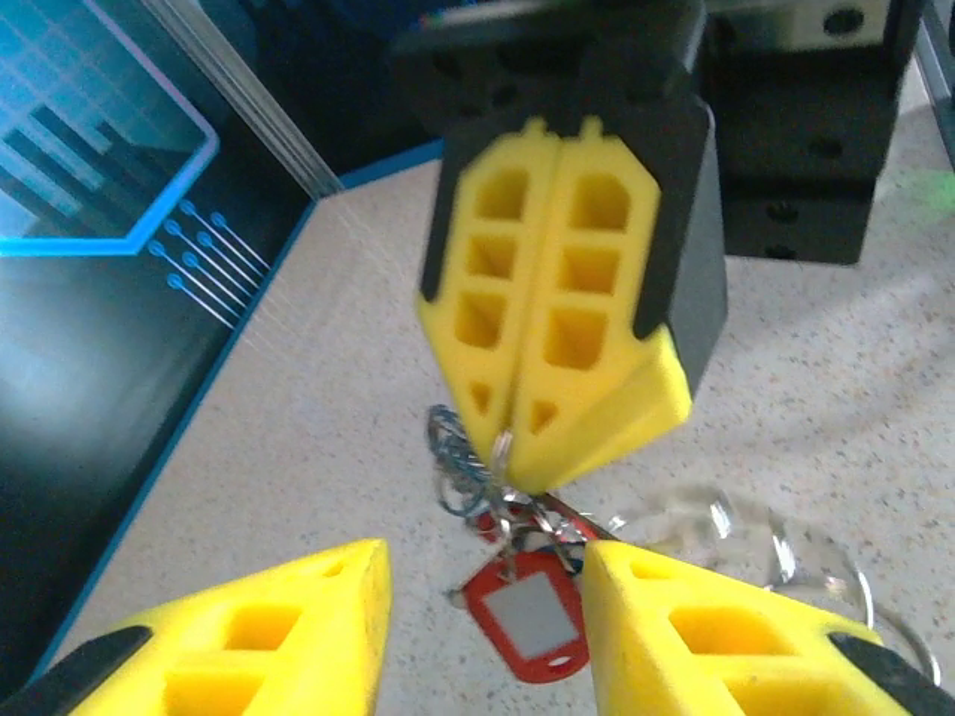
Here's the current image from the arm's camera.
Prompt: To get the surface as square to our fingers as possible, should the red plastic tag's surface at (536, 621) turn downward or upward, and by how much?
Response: Turn it downward by 6 degrees.

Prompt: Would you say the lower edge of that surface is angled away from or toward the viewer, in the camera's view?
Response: Away from the viewer.

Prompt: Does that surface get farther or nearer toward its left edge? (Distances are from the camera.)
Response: Farther.

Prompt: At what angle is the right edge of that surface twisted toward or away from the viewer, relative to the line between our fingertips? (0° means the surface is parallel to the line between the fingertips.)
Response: Toward the viewer by 13 degrees.

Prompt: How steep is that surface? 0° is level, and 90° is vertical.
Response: 60 degrees.

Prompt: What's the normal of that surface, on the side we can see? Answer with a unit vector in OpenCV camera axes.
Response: (-0.24, 0.35, -0.91)

